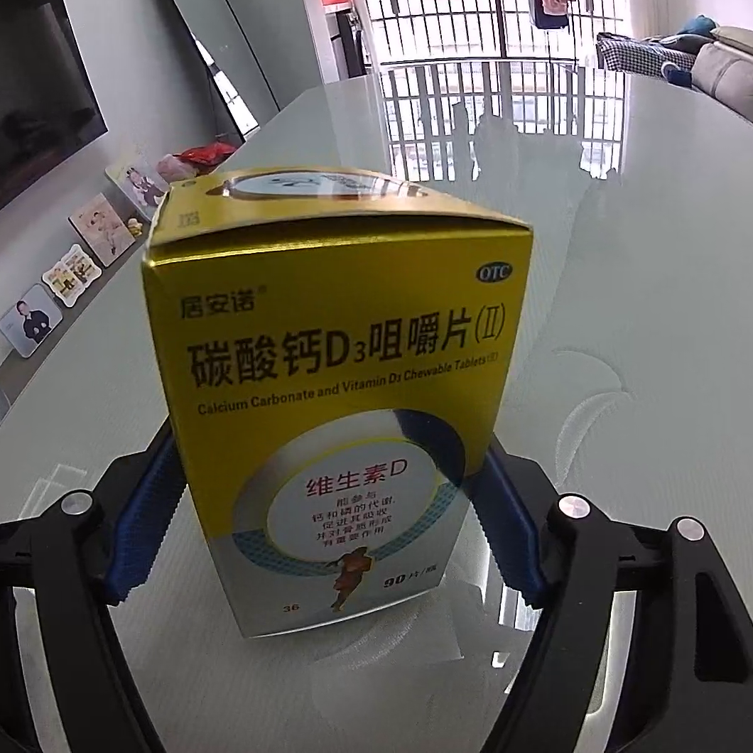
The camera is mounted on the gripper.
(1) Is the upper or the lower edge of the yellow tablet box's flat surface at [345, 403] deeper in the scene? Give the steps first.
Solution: Normal (right, down, forward): [0.34, 0.54, -0.77]
Result: Lower
